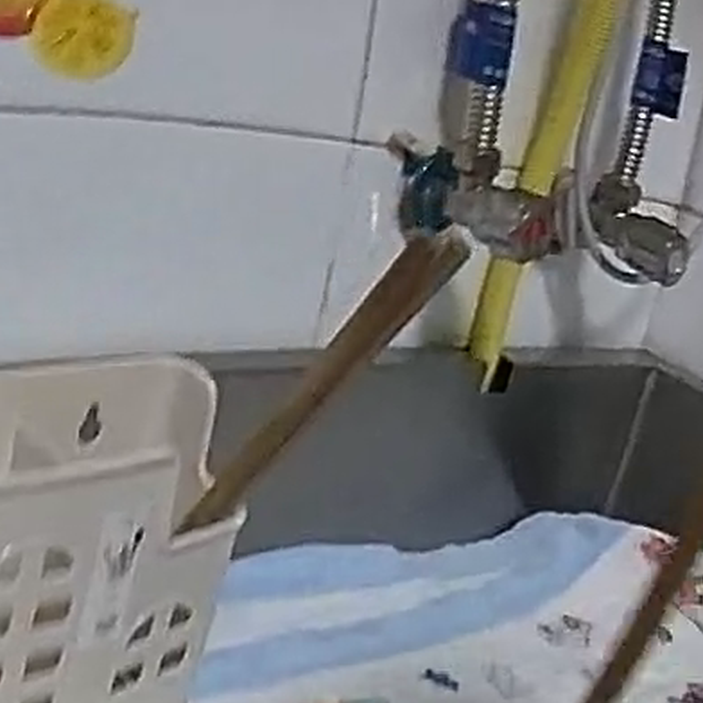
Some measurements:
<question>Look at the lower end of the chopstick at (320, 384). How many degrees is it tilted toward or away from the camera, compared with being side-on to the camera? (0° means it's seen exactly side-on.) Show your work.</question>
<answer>Ends: lower (183, 538); upper (454, 230)
Axis, upper to lower (right, down, forward): (-0.56, 0.63, 0.53)
Result: 36 degrees away</answer>
